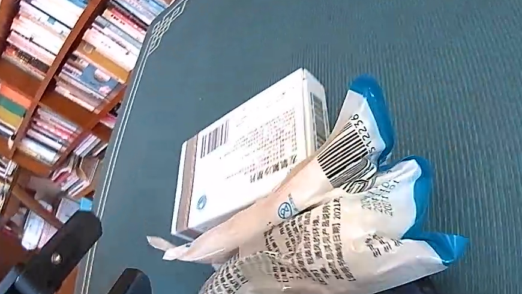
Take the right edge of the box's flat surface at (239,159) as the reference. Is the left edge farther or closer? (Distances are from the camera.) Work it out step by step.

Normal (right, down, forward): (-0.70, -0.41, -0.58)
Result: farther

